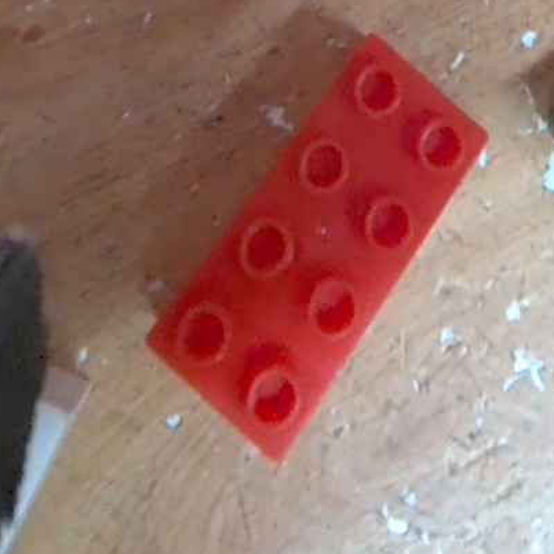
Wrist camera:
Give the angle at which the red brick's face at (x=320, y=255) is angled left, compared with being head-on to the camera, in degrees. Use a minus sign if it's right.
-4

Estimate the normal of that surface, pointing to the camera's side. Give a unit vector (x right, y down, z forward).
[0.02, 0.13, -0.99]

